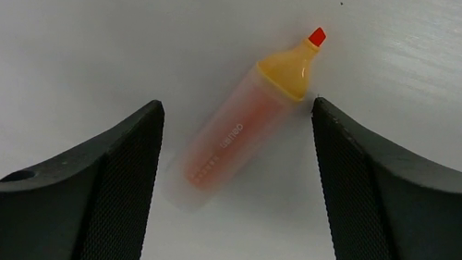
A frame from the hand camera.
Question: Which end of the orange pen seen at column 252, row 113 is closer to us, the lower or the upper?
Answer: the upper end

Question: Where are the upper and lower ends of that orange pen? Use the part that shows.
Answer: column 325, row 32 and column 175, row 198

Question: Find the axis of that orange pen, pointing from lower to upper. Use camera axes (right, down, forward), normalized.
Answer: [0.58, -0.64, -0.50]

